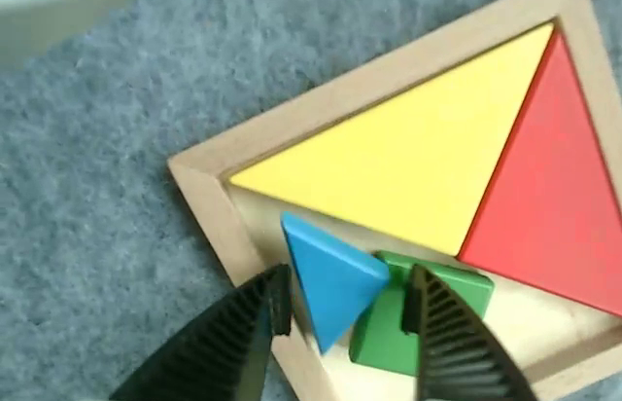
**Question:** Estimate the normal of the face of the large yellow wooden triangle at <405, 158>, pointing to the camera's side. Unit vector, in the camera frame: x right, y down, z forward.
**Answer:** (0.02, 0.18, -0.98)

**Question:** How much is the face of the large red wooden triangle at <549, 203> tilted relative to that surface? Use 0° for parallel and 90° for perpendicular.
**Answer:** 1 degree

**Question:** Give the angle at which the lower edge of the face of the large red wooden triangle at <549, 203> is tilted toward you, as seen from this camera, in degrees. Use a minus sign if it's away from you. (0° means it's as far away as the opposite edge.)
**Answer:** -13

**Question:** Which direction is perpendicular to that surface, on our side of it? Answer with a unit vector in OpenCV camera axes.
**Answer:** (0.04, 0.19, -0.98)

